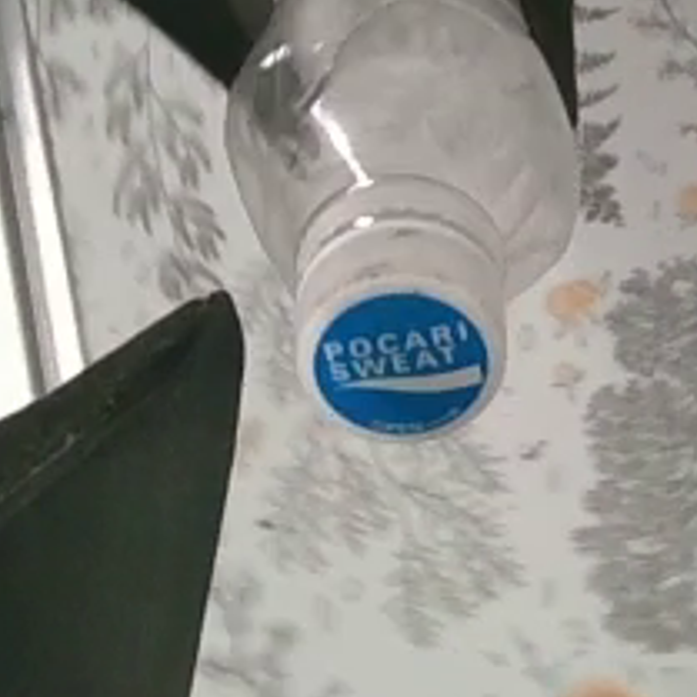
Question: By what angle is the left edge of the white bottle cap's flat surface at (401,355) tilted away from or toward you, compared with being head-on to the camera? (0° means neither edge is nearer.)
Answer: 0°.

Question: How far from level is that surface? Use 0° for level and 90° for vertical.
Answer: 41°.

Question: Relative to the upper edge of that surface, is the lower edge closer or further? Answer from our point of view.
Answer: Further.

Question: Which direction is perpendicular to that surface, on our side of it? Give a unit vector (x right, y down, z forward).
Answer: (-0.04, 0.52, -0.85)

